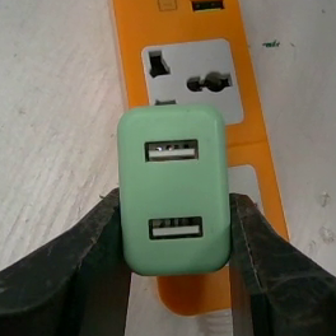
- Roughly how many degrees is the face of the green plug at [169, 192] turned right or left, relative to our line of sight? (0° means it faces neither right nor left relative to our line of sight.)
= Right by 1 degree.
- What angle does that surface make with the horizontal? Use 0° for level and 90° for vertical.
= 10 degrees.
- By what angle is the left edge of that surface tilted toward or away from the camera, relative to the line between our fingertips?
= Toward the camera by 5 degrees.
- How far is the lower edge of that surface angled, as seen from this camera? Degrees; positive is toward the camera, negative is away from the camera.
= 0
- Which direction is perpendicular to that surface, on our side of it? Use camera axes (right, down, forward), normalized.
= (0.01, -0.05, -1.00)
